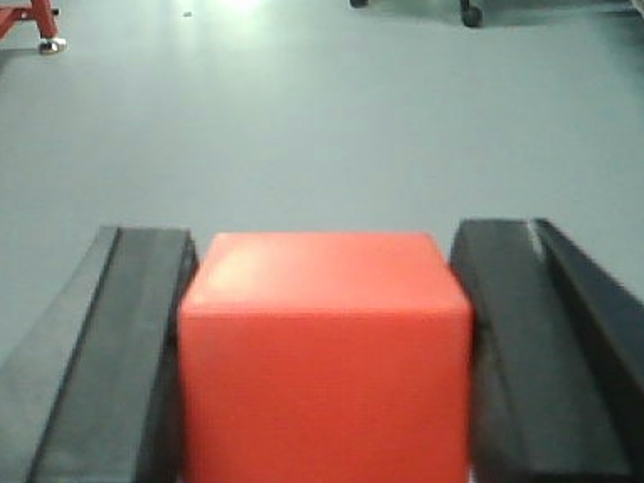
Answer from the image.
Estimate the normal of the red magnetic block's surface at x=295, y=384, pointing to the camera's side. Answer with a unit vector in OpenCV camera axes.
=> (0.02, 0.33, -0.94)
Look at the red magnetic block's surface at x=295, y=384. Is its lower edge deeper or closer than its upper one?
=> Deeper.
